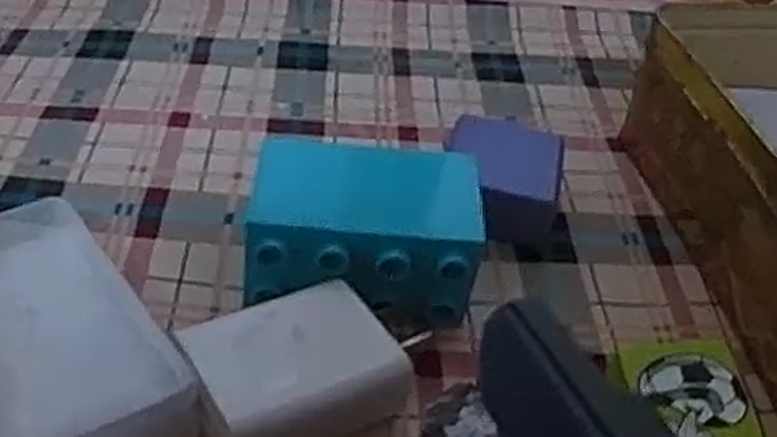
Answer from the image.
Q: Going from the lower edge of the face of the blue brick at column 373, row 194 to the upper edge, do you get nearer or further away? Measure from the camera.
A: further away
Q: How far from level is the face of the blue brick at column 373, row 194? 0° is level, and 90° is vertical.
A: 3°
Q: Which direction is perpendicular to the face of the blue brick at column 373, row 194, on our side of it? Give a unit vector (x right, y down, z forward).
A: x=0.12, y=-0.73, z=-0.67
